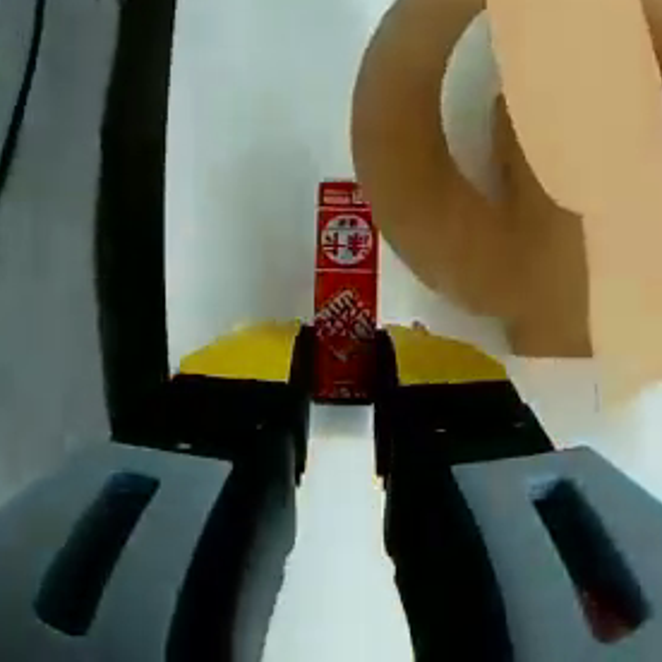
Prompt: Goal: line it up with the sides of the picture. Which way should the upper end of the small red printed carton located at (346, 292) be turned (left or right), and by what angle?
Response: 0 degrees

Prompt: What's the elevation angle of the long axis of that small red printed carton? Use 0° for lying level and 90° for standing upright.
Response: 1 degree

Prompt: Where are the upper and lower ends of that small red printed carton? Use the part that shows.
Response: (346, 180) and (346, 402)

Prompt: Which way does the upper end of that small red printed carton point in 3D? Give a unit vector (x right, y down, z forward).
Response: (0.01, -1.00, -0.04)

